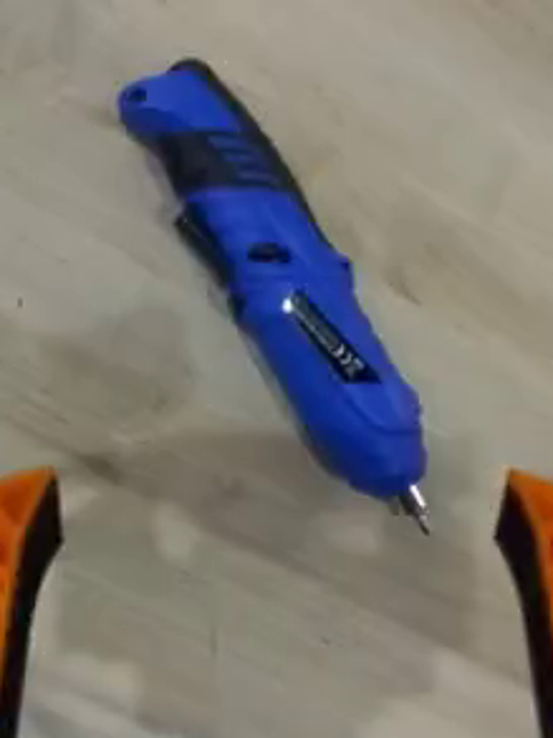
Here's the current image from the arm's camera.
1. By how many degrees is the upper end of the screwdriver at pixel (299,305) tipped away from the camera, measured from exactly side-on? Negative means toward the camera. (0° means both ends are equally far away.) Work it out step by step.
Ends: upper (167,61); lower (424,533)
Axis, lower to upper (right, down, forward): [-0.48, -0.88, 0.01]
Result: 3
